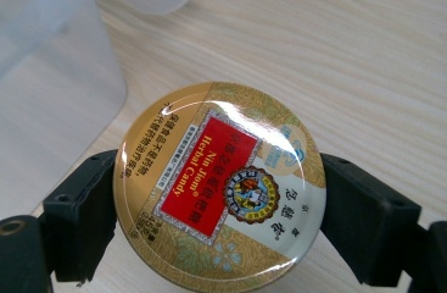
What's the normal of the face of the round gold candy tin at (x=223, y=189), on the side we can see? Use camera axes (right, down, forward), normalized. [0.11, -0.23, -0.97]
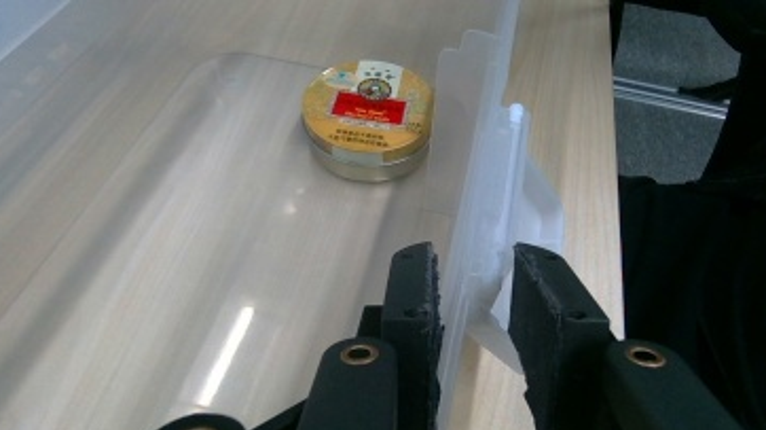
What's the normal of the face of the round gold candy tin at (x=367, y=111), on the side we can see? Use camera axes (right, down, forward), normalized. [0.01, -0.56, -0.83]
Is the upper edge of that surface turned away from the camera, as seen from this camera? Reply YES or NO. YES
